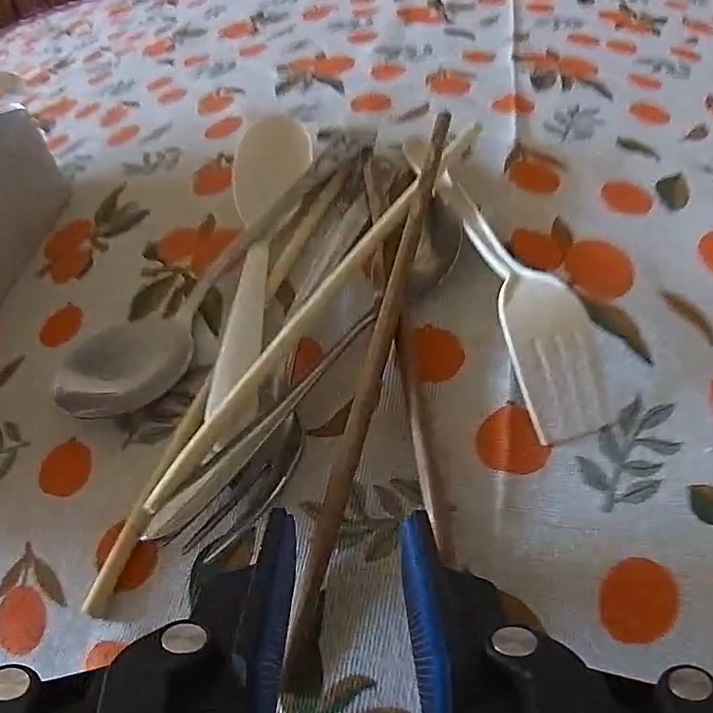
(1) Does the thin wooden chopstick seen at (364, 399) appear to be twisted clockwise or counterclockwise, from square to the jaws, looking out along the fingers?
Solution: clockwise
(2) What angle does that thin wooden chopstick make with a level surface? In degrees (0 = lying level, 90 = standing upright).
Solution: 4 degrees
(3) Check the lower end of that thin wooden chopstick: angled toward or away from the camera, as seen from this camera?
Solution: toward the camera
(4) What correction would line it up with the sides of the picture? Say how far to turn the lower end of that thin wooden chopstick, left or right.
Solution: turn it right by 16 degrees
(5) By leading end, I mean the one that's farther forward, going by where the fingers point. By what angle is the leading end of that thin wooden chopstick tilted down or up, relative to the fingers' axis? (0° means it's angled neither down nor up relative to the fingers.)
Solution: up by 48 degrees
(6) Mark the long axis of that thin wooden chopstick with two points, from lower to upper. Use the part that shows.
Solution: (281, 686) and (444, 112)
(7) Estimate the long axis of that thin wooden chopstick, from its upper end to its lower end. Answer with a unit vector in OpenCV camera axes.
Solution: (-0.25, 0.83, -0.49)
